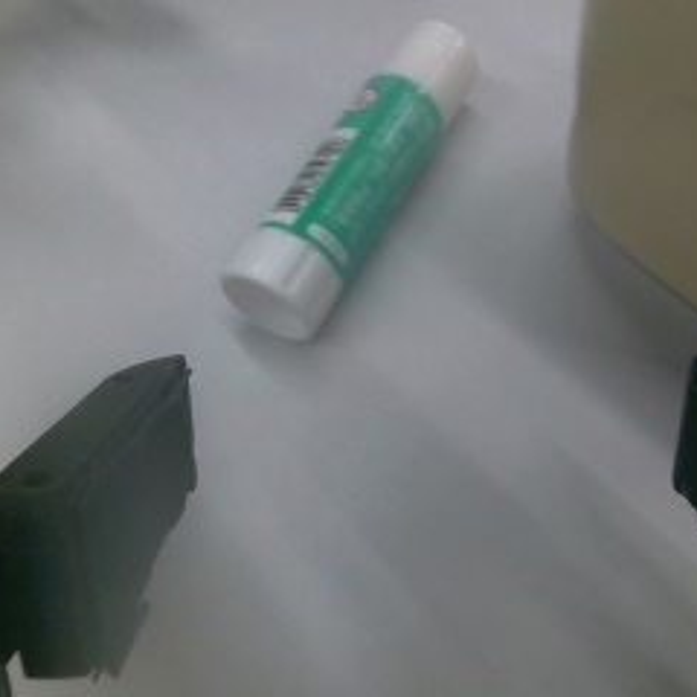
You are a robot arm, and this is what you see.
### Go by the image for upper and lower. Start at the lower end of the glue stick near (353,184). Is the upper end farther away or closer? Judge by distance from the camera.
farther away

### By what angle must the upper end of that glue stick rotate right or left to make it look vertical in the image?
turn it left by 35 degrees

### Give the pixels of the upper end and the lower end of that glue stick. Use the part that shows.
(459,32) and (255,324)

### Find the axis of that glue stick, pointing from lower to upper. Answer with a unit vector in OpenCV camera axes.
(0.49, -0.80, 0.36)

